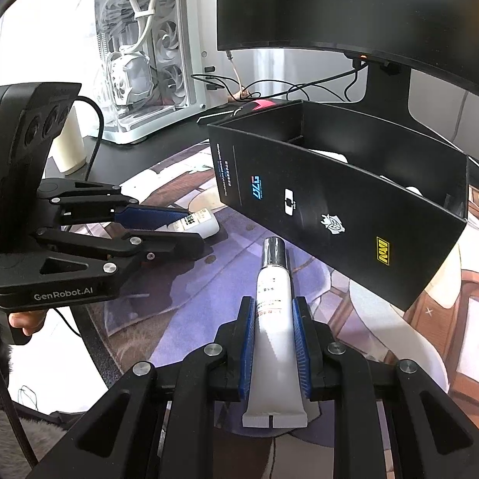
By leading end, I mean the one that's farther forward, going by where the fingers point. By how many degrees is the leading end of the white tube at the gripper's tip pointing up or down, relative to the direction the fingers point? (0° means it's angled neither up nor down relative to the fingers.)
Up by 30°
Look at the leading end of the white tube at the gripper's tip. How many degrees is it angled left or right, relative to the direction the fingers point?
0°
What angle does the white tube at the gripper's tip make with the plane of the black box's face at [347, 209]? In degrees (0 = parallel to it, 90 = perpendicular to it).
49°
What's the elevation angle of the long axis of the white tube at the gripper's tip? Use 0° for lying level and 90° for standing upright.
2°
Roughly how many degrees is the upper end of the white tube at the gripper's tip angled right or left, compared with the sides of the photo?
0°
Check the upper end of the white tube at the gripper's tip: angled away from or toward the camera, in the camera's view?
Away from the camera
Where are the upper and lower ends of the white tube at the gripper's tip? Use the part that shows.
[274, 236] and [274, 428]
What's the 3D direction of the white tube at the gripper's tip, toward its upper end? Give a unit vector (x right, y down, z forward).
x=0.11, y=-0.68, z=0.73
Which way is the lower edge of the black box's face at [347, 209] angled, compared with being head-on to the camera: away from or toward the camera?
Away from the camera
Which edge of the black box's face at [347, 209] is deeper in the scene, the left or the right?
The left edge
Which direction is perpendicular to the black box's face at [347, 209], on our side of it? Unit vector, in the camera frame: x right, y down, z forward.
x=-0.73, y=0.54, z=-0.43
